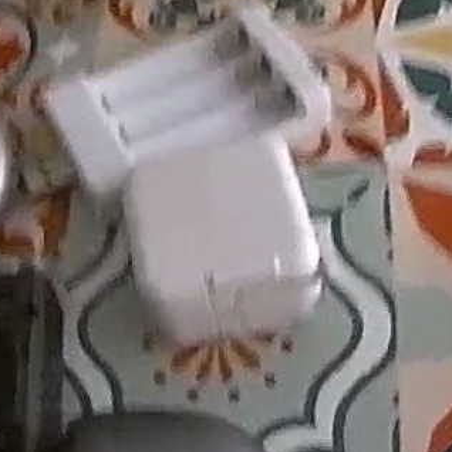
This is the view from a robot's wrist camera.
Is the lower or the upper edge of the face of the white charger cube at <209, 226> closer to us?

The lower edge

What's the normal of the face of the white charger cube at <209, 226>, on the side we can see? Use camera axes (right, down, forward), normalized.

x=-0.09, y=-0.54, z=-0.84

